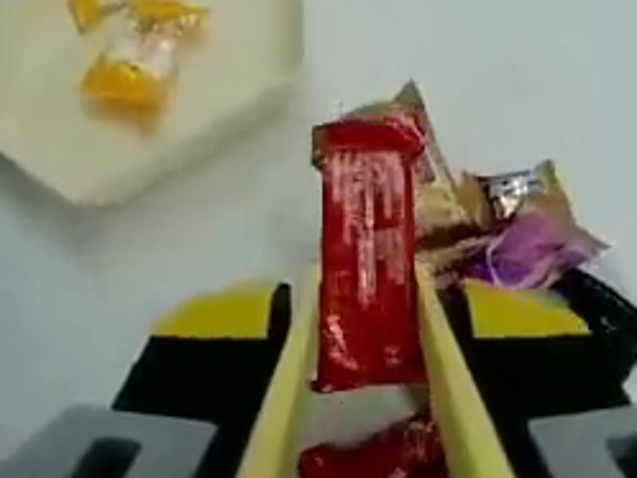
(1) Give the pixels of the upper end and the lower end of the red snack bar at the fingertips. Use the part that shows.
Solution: (365,110) and (370,393)
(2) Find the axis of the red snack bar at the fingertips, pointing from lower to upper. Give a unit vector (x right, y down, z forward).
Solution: [0.05, -0.86, 0.51]
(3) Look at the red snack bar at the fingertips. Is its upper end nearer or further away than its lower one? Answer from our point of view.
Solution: further away
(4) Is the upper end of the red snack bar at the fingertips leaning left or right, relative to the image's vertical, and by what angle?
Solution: left by 1°
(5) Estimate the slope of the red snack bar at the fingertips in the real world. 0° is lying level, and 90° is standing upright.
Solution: 7°
